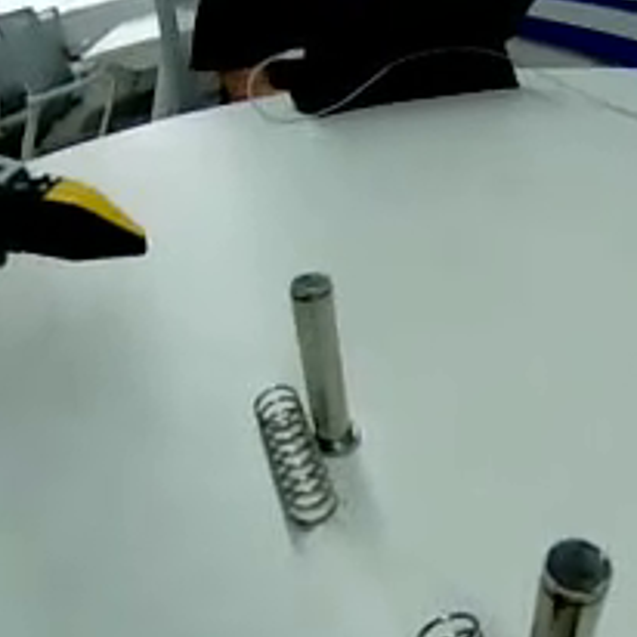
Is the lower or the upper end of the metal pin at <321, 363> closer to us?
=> Upper
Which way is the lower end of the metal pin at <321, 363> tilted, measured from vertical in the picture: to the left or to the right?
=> Right
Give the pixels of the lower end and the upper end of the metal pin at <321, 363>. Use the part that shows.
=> <337, 454> and <308, 272>
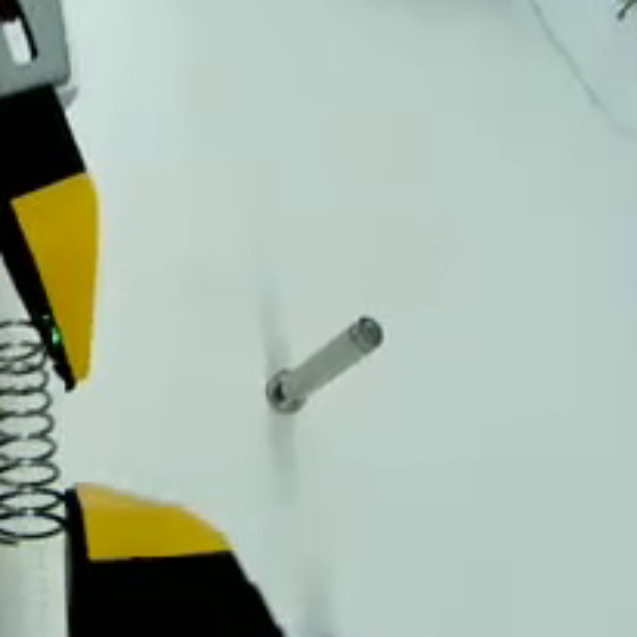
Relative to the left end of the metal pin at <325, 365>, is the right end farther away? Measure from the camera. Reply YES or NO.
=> NO
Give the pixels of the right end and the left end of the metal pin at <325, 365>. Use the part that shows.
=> <379, 324> and <270, 404>
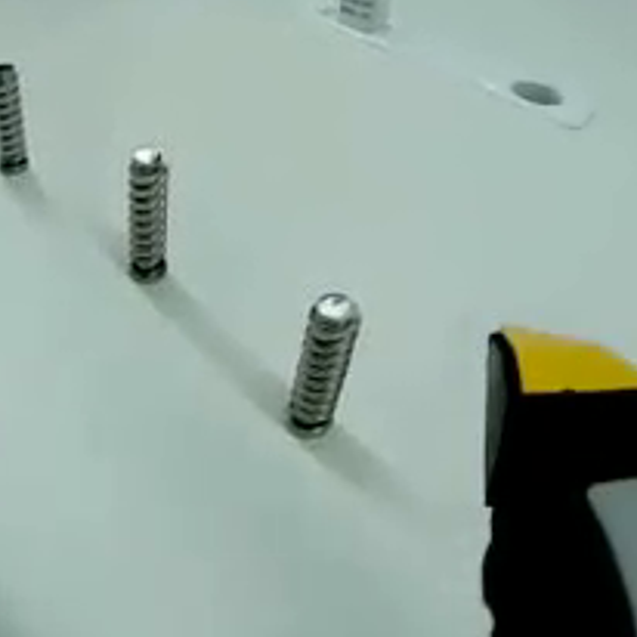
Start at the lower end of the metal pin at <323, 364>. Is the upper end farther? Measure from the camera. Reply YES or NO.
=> NO
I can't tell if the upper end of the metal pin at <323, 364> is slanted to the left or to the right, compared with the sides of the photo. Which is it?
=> Right
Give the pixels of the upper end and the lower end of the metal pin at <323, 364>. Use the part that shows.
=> <340, 294> and <304, 434>
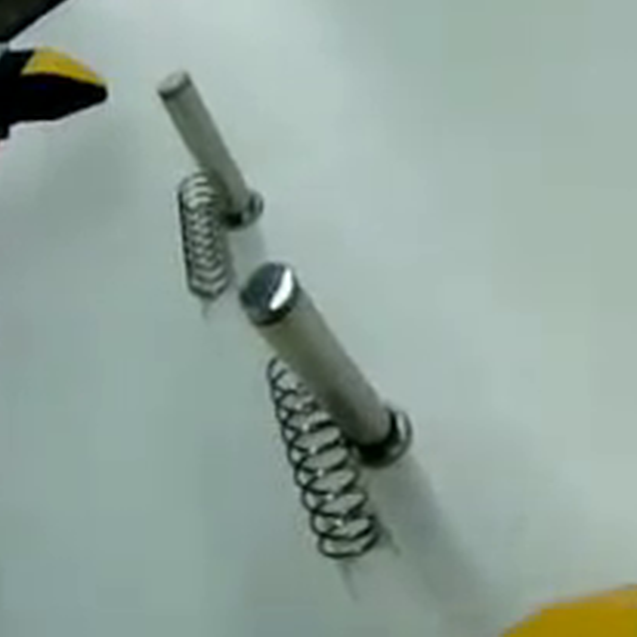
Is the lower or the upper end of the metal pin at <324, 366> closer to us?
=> Upper
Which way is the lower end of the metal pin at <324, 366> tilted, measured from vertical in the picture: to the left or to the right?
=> Right
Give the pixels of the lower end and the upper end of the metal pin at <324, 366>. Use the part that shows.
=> <401, 454> and <252, 274>
